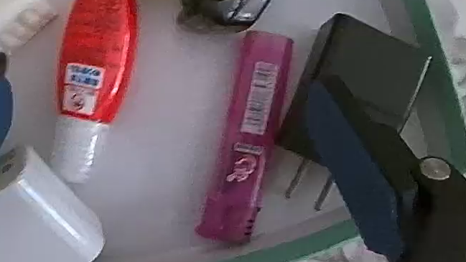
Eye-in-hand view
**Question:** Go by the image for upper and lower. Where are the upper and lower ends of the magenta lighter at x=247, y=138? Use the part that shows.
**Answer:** x=270, y=33 and x=220, y=241

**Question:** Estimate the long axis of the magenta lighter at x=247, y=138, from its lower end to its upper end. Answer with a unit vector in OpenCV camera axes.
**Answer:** x=0.22, y=-0.98, z=0.00

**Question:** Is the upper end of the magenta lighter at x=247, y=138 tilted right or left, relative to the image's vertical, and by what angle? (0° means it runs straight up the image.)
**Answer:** Right by 14°

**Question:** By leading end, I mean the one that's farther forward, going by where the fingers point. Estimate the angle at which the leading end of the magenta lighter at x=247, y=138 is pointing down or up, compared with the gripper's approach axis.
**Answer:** Up by 55°

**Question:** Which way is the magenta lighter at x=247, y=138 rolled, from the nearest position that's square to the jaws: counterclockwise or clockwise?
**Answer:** Clockwise

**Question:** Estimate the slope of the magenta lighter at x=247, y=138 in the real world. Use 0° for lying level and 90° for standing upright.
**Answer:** 2°

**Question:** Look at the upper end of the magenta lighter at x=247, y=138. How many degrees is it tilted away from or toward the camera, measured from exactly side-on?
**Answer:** 0°

